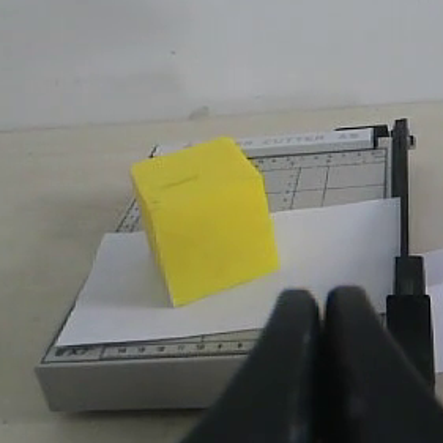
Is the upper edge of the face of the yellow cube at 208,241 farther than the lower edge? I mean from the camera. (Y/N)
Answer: N
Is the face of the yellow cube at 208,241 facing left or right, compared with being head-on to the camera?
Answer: Right
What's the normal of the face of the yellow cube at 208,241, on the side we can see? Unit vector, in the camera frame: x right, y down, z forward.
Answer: (0.27, 0.45, -0.85)
